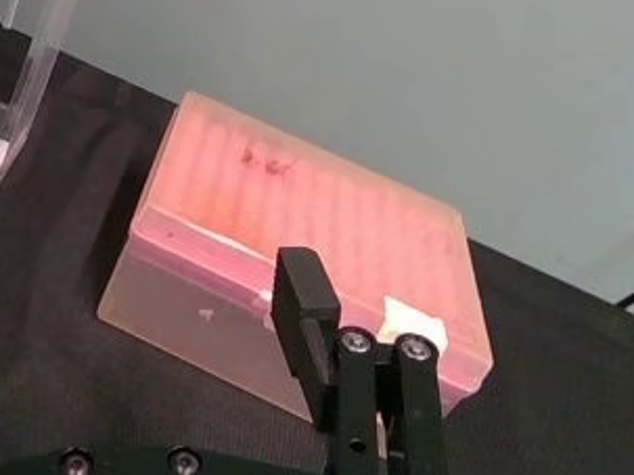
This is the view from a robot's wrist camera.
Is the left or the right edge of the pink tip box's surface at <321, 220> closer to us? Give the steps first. Normal (right, down, forward): [0.45, -0.69, -0.57]
Result: left
